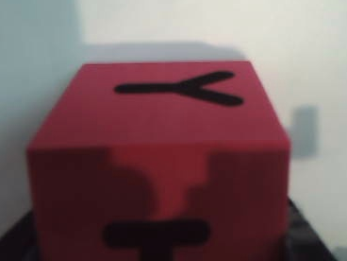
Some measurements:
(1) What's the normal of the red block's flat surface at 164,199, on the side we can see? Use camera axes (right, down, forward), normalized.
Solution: [-0.01, 0.48, -0.88]
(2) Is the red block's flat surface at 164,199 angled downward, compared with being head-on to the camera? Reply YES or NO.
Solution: YES
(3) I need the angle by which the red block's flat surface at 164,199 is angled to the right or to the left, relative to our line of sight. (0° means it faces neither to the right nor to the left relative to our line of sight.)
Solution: to the left by 1°
